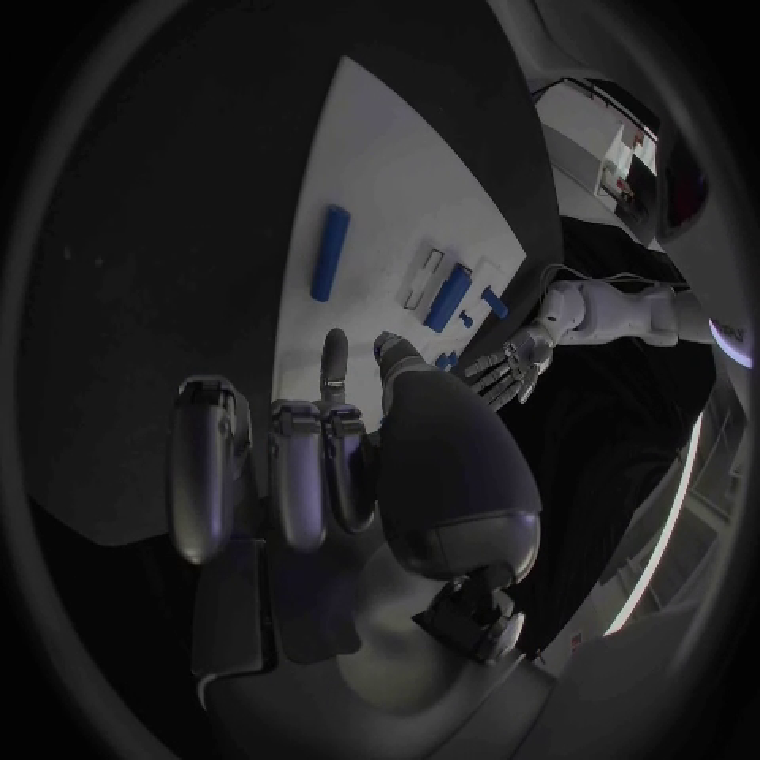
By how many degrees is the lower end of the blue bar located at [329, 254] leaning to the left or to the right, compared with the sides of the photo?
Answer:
14° left.
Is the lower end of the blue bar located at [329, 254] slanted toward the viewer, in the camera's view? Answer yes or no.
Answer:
No.
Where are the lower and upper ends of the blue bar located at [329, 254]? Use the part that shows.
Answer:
[318, 301] and [341, 207]
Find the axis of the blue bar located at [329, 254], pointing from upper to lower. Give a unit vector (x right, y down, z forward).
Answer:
(-0.38, 0.67, 0.63)
